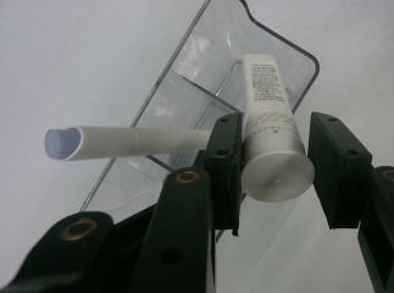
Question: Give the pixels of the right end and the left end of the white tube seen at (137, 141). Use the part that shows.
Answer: (210, 140) and (45, 143)

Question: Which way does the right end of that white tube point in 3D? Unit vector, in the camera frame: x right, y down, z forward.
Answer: x=0.66, y=-0.03, z=0.75

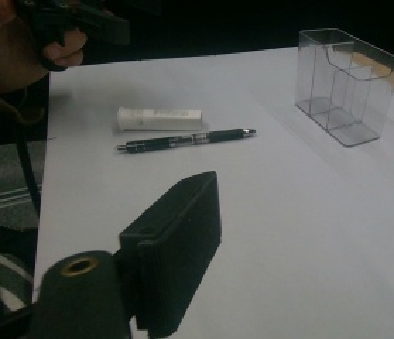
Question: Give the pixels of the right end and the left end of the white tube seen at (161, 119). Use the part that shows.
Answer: (201, 121) and (117, 118)

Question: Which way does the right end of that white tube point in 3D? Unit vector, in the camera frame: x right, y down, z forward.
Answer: x=0.99, y=0.00, z=-0.10

